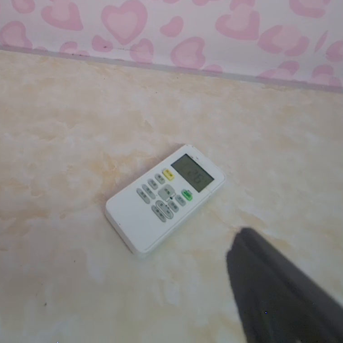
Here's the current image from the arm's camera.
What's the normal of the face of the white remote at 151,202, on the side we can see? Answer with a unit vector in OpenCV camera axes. x=0.28, y=-0.57, z=-0.78
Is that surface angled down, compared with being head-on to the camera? No
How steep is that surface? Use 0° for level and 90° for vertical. 2 degrees
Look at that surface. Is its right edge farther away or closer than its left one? Farther away
